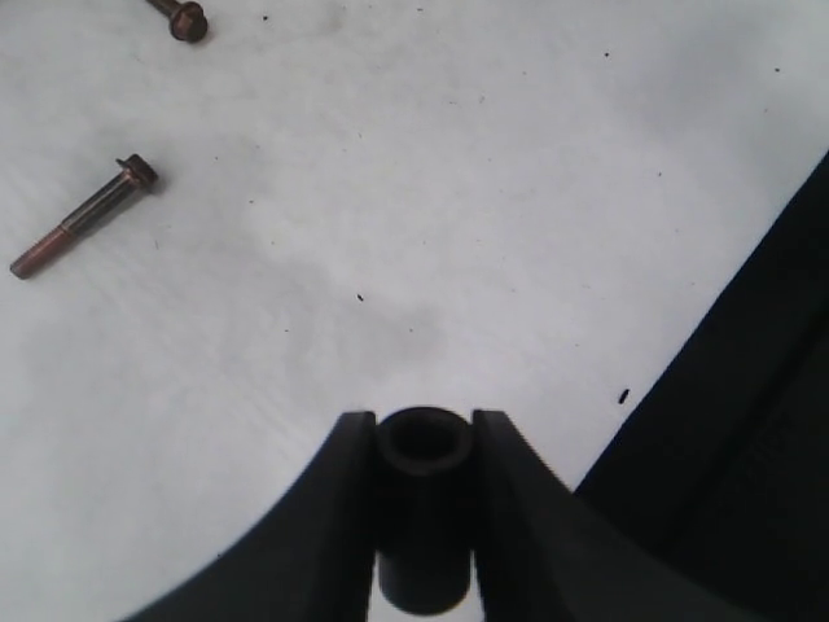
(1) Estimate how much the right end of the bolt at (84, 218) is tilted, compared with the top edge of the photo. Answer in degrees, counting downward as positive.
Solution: -40
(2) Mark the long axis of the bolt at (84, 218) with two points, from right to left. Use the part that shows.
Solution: (148, 165) and (16, 275)
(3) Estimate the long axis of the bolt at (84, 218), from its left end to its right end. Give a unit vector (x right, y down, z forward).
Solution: x=0.68, y=-0.70, z=0.20
